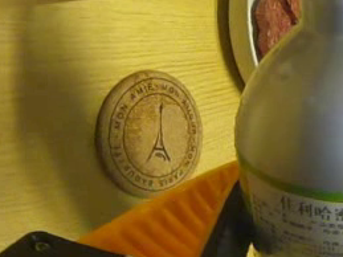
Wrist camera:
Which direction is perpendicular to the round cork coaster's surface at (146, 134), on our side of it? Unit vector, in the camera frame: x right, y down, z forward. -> [0.67, 0.02, -0.74]
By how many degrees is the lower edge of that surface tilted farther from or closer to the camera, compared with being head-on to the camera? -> Farther from the camera by 3°.
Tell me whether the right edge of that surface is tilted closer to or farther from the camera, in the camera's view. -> Farther from the camera.
